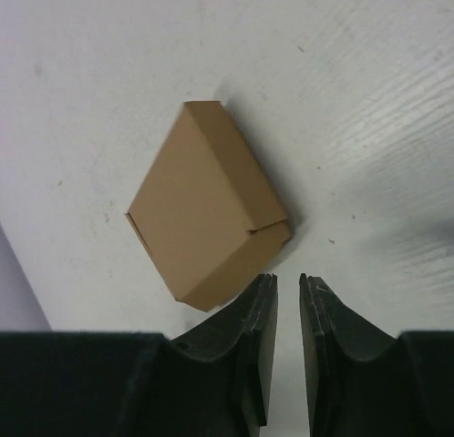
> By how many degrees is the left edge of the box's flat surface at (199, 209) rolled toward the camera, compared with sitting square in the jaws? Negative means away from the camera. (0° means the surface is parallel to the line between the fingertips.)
-40
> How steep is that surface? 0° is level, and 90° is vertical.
2 degrees.
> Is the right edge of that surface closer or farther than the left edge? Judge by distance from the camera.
Closer.
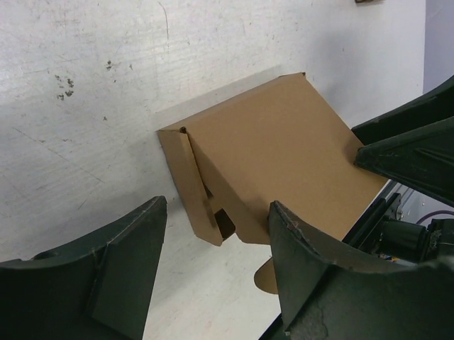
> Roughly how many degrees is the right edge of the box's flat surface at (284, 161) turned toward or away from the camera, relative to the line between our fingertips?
23 degrees away.
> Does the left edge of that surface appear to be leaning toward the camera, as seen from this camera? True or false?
True.
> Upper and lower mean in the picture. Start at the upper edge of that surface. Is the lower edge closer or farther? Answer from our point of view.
Closer.
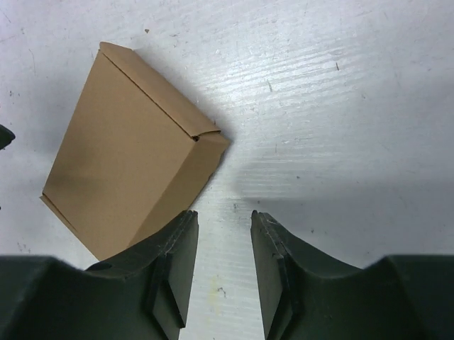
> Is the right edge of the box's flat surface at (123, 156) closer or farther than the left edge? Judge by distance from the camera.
Closer.
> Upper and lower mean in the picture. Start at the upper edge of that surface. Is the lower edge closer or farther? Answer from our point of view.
Farther.
